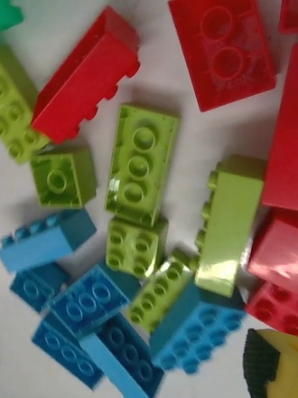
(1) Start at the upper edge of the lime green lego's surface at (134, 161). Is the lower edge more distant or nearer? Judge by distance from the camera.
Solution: More distant
